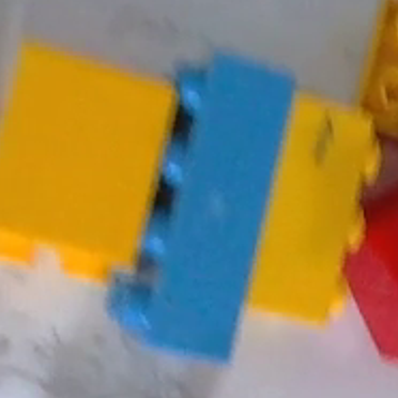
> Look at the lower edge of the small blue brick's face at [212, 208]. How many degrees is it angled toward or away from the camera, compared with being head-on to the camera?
3° toward the camera
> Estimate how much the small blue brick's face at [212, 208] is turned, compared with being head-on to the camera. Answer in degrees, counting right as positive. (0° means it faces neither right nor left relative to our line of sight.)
13
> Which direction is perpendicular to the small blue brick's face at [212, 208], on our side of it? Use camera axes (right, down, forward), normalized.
[0.21, -0.05, -0.98]
